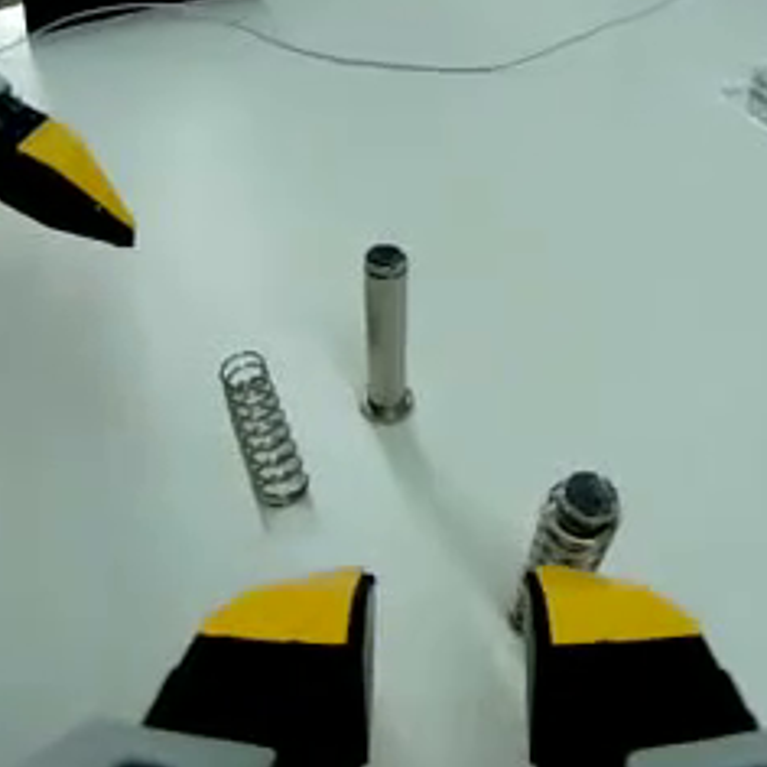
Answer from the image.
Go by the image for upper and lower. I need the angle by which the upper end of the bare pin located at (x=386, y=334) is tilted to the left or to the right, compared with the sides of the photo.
1° left

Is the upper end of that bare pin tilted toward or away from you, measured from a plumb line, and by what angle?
0°

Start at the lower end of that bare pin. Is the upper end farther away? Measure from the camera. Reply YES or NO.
NO

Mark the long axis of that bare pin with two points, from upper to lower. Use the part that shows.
(x=386, y=245) and (x=388, y=424)

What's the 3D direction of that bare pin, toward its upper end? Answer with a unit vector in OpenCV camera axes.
x=-0.01, y=-0.68, z=-0.74

